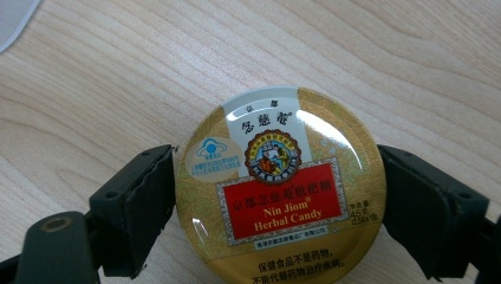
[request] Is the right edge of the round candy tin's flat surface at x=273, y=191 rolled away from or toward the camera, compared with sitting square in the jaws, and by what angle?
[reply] 0 deg
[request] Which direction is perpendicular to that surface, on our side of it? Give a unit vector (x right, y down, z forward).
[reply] (0.01, 0.02, -1.00)
